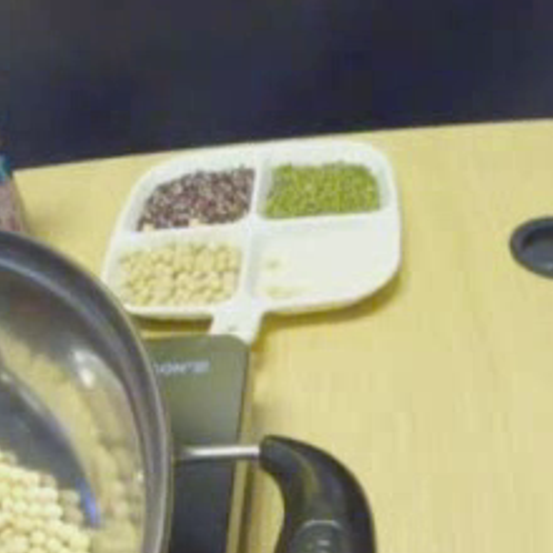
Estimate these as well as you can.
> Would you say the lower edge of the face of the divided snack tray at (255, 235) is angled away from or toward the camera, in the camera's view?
toward
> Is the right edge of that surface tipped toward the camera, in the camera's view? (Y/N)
Y
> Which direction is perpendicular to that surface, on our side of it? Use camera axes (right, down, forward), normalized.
x=-0.19, y=-0.77, z=-0.61
